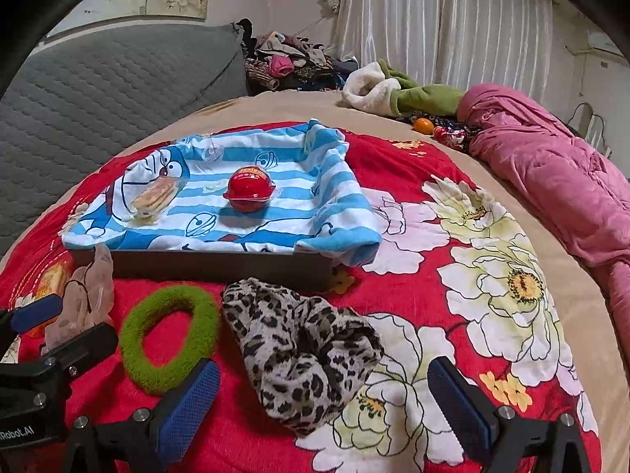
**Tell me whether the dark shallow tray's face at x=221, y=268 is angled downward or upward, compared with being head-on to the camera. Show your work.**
Normal (right, down, forward): x=-0.07, y=0.48, z=-0.87
Result: Down.

